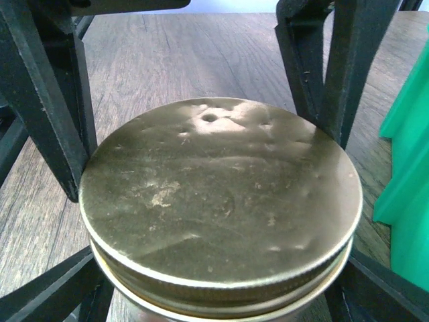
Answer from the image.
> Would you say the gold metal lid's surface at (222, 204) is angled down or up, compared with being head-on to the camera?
up
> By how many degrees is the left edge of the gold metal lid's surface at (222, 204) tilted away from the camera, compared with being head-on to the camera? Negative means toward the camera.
-2
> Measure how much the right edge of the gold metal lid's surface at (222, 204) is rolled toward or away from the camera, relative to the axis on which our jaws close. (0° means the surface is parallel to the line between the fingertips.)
1 degree away
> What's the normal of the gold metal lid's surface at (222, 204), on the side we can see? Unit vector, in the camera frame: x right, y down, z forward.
x=0.01, y=-0.75, z=-0.67
